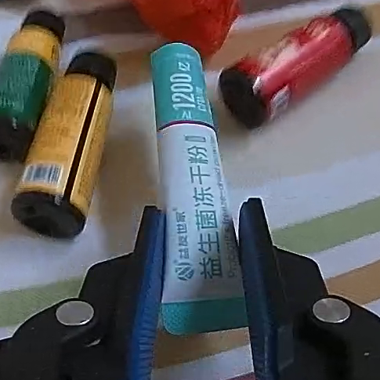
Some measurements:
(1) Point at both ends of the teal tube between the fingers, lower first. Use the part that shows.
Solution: (x=208, y=333) and (x=177, y=42)
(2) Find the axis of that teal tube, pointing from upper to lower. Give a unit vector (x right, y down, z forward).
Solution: [0.09, 0.86, -0.50]
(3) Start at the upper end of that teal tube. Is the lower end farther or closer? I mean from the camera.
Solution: closer
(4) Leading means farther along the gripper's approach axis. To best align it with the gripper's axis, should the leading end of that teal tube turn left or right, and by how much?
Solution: turn it right by 7°
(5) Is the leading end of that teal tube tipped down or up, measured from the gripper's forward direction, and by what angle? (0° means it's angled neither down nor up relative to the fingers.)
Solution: up by 34°
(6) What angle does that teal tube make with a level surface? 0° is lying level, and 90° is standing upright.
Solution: 3°
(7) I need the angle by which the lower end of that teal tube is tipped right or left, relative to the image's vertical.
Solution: right by 6°
